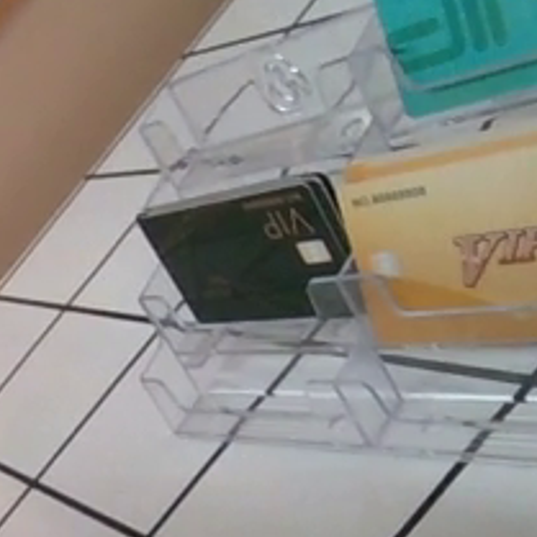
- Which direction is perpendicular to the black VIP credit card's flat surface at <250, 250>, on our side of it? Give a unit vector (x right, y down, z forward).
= (-0.59, 0.47, -0.66)
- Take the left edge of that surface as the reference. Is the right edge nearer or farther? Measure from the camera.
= Nearer.
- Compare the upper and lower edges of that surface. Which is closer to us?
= Upper.
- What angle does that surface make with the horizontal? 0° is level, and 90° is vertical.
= 71 degrees.
